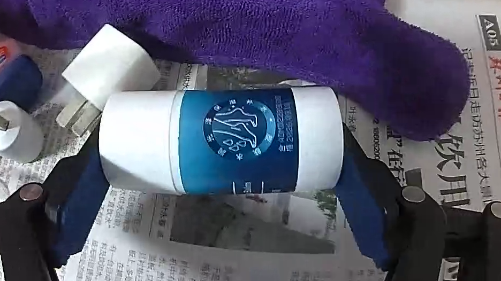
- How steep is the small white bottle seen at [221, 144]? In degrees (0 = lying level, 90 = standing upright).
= 2 deg
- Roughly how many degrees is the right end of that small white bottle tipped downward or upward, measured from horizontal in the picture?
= 1 deg upward
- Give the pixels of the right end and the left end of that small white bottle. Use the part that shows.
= [343, 138] and [99, 141]
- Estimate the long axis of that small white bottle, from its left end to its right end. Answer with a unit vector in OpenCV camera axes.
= x=1.00, y=-0.03, z=0.02
